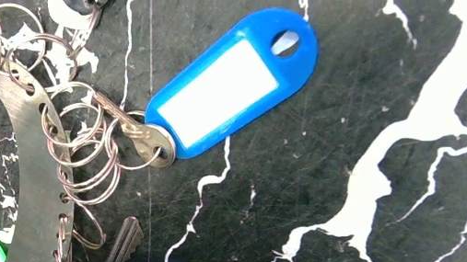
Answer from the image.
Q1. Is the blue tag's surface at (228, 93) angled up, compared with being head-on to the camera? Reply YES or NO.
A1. NO

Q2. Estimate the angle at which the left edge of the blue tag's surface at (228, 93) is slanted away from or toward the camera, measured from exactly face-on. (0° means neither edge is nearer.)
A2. 13° away from the camera.

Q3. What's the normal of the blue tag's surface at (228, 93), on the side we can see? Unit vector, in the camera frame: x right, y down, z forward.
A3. [-0.22, 0.23, -0.95]

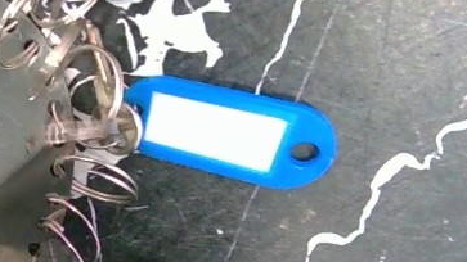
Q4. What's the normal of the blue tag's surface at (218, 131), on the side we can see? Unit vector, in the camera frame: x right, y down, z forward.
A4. [-0.08, 0.32, -0.94]

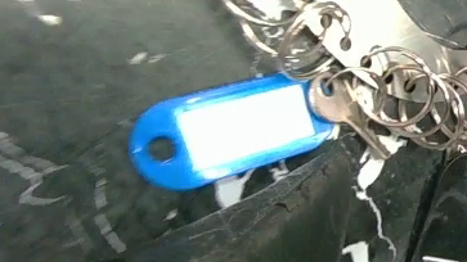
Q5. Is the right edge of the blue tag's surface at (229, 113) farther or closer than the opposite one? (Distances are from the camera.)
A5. Farther.

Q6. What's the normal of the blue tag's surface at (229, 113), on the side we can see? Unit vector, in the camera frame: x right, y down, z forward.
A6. [0.28, 0.11, -0.95]

